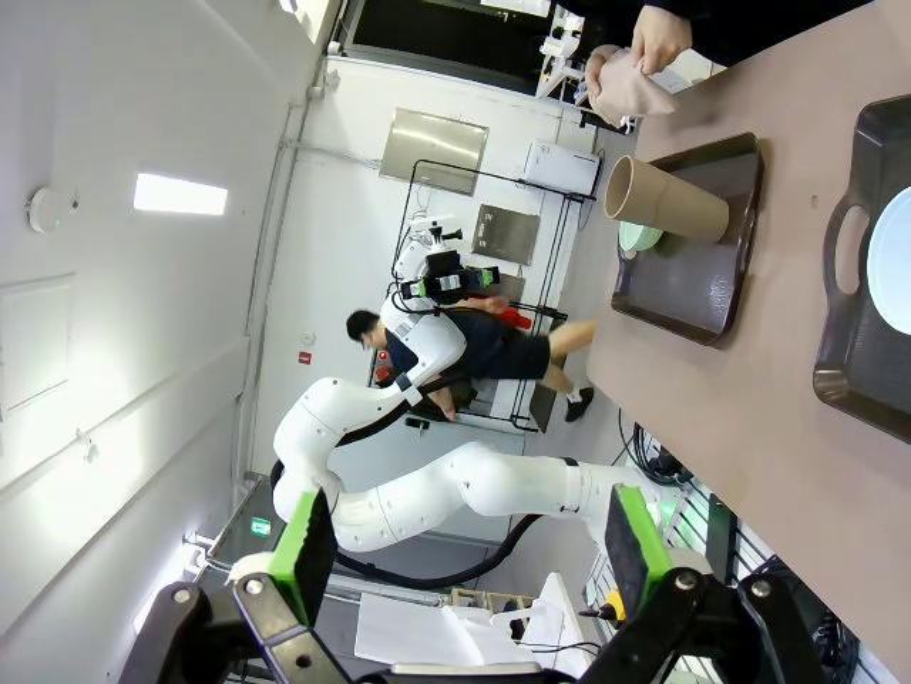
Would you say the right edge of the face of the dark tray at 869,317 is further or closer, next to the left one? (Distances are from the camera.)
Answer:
Closer.
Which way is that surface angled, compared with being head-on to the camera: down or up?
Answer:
Up.
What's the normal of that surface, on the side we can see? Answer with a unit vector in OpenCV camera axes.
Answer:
(-0.98, -0.20, -0.08)
